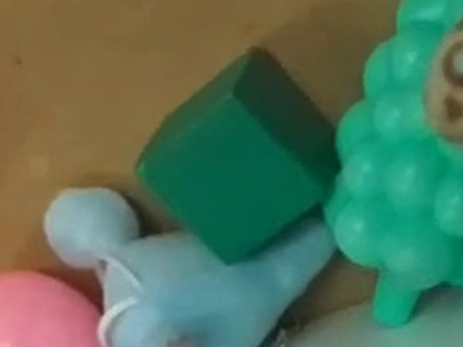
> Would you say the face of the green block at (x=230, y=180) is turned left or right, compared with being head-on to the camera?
Left
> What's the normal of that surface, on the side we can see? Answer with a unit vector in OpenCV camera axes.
(-0.26, 0.32, -0.91)
